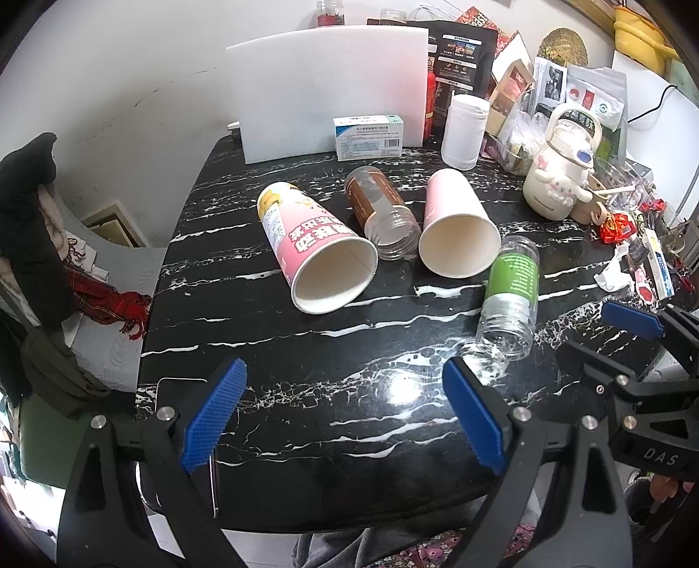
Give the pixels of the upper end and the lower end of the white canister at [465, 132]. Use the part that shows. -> [471, 95] and [457, 169]
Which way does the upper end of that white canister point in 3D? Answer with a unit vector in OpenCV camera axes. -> [-0.05, -0.55, -0.83]
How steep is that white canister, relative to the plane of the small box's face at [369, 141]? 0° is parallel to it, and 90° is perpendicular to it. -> 2°
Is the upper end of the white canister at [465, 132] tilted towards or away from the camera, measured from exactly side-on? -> Towards
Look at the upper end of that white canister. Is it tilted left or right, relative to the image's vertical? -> Right
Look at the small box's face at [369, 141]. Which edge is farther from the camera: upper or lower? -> Lower
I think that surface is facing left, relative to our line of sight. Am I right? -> No
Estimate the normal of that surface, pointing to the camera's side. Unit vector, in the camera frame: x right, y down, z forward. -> [0.14, 0.80, -0.58]
